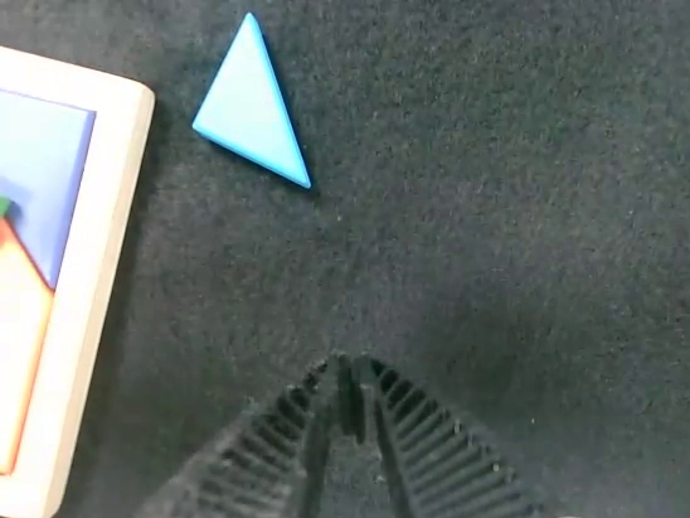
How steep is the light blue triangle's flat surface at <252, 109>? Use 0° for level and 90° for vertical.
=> 1°
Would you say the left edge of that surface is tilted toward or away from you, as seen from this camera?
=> away from me
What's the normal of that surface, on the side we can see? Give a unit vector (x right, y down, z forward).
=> x=-0.08, y=-0.03, z=-1.00
